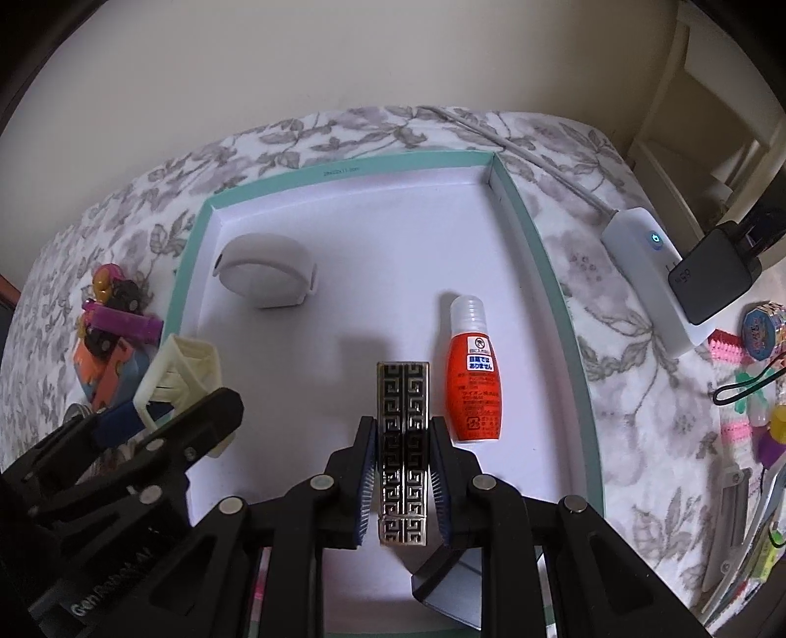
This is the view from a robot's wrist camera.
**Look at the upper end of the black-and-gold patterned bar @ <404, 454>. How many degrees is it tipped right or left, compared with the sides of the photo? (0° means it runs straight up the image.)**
1 deg left

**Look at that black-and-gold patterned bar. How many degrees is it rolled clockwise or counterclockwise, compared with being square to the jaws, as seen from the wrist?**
1 deg counterclockwise

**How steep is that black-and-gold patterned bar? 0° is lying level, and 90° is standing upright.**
10 deg

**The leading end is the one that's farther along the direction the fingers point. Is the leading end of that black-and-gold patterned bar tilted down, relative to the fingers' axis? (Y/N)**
N

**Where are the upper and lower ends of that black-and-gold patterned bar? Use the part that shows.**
<403, 361> and <405, 546>

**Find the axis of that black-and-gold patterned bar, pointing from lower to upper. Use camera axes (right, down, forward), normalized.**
(-0.01, -0.96, 0.27)

